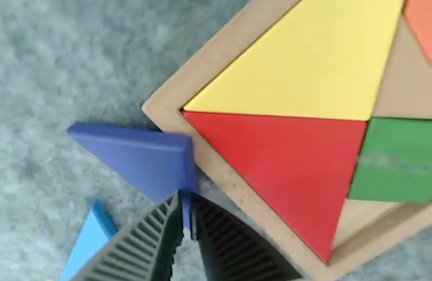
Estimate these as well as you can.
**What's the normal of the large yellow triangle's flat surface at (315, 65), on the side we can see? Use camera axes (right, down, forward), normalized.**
[0.00, 0.44, -0.90]

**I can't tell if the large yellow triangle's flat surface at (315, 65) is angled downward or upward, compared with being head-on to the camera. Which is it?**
down

